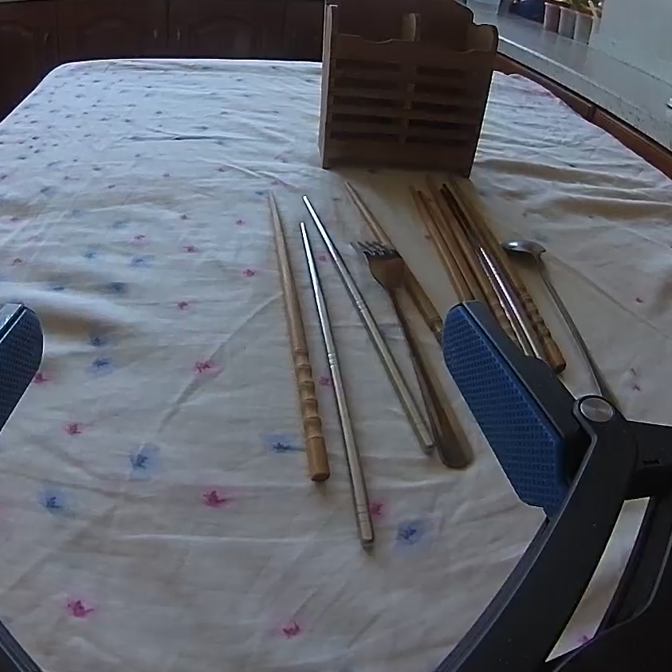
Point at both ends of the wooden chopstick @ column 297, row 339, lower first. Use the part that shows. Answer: column 321, row 483 and column 271, row 193
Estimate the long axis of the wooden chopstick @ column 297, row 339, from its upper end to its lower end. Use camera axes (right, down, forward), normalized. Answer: x=0.19, y=0.70, z=-0.69
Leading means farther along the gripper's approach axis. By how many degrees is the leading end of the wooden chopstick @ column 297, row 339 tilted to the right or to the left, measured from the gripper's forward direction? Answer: Left by 1 degree.
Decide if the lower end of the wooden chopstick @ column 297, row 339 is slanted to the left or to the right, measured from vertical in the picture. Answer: Right.
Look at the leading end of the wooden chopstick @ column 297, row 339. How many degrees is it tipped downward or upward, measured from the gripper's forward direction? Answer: Up by 9 degrees.
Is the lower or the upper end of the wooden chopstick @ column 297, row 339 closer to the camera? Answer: Lower.
